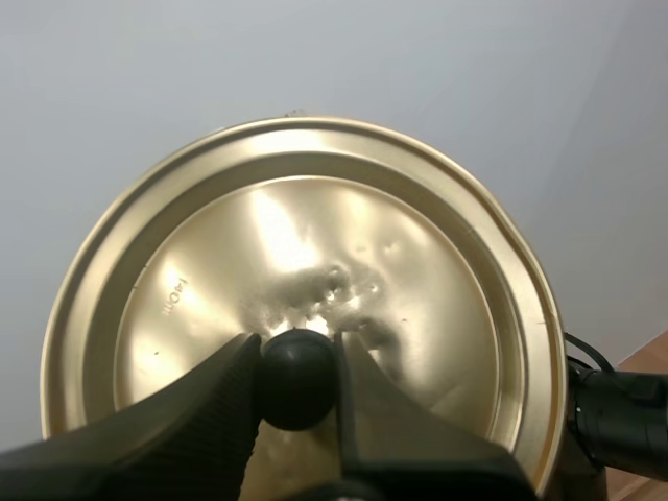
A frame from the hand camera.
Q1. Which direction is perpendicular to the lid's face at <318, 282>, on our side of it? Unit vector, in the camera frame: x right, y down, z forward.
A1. x=-0.04, y=-0.11, z=-0.99

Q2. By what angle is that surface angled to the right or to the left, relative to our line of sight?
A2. to the left by 4°

